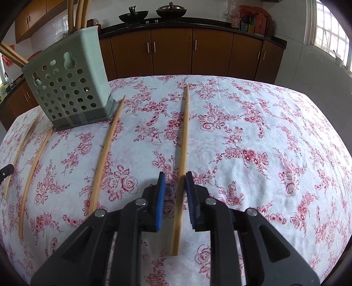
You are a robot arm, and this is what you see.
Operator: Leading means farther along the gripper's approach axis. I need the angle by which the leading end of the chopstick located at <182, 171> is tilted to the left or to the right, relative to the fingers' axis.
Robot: 7° right.
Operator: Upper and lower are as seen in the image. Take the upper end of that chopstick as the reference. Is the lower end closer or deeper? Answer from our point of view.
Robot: Closer.
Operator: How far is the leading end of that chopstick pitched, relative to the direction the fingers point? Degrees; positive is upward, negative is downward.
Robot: 36
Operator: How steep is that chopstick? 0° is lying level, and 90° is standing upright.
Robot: 0°.
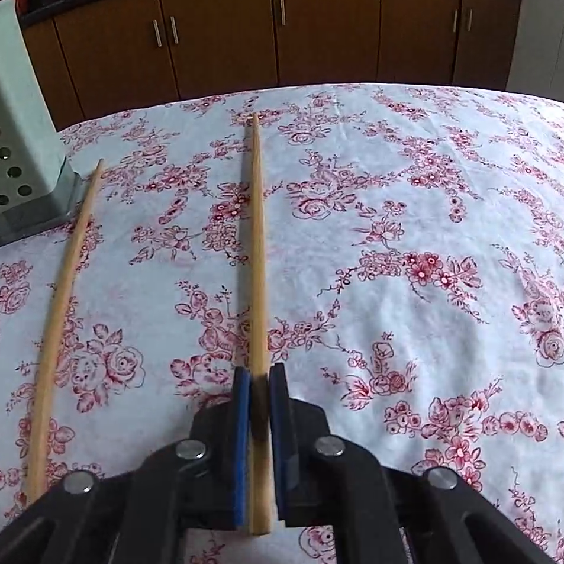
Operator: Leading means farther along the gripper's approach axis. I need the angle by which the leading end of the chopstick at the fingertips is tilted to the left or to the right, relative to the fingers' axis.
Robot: 1° left.
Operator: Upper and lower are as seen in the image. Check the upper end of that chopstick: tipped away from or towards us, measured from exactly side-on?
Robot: Away.
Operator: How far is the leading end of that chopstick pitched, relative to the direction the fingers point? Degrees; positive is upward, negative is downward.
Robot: 37
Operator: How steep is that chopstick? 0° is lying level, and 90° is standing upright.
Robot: 1°.
